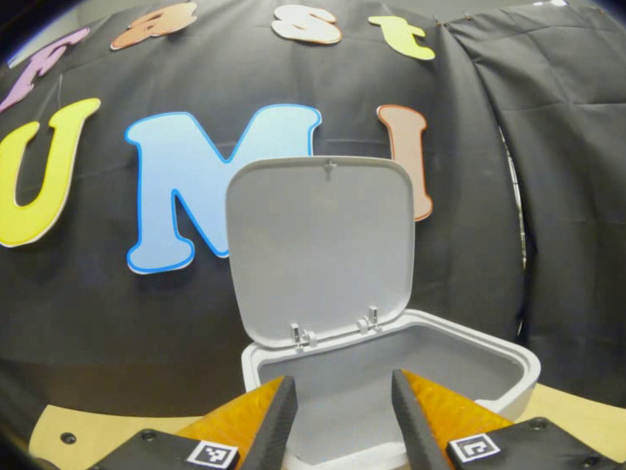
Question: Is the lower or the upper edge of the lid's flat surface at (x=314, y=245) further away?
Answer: Lower

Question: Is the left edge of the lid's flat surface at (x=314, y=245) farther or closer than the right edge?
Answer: Closer

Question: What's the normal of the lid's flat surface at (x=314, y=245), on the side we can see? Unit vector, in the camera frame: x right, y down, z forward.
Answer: x=0.37, y=0.12, z=-0.92

